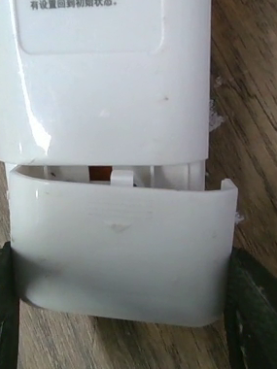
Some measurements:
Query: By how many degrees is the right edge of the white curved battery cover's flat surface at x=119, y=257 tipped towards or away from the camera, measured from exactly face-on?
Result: towards by 8 degrees
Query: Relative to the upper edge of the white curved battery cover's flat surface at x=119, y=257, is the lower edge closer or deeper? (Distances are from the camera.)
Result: deeper
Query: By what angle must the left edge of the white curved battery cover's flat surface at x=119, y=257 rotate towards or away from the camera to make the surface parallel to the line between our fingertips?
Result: turn it towards the camera by 5 degrees
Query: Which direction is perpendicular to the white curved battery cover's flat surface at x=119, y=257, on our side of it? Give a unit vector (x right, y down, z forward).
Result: [-0.08, 0.27, -0.96]
